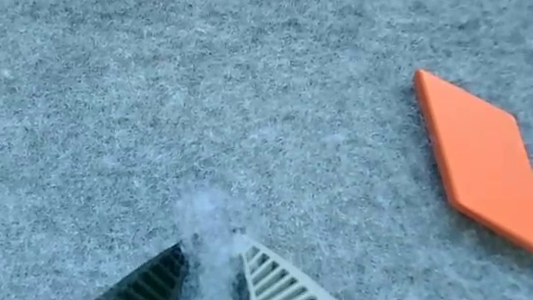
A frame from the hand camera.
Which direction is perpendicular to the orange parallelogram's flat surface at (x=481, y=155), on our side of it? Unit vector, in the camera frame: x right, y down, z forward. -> (-0.06, -0.24, -0.97)
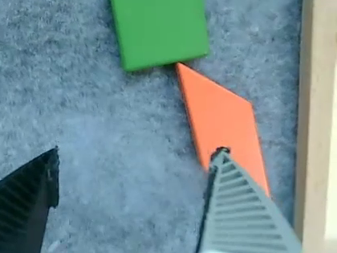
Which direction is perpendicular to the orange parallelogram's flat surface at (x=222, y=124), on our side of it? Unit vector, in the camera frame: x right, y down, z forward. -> (0.17, 0.29, -0.94)
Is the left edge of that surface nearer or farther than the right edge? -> nearer
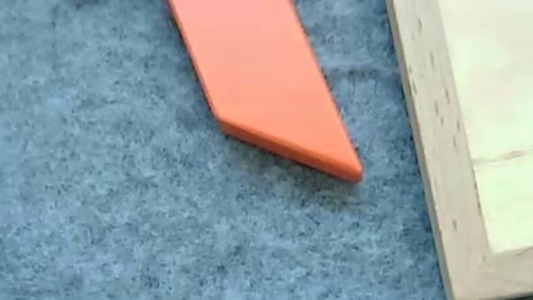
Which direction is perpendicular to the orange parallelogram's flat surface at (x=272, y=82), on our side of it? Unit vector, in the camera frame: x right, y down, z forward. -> (-0.13, -0.33, -0.93)
